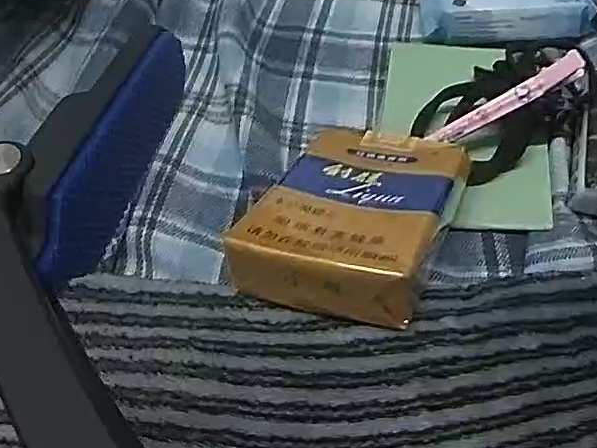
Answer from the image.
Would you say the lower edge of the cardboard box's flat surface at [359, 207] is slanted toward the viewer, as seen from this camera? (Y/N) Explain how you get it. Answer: Normal (right, down, forward): x=-0.01, y=-0.83, z=-0.55
Result: Y
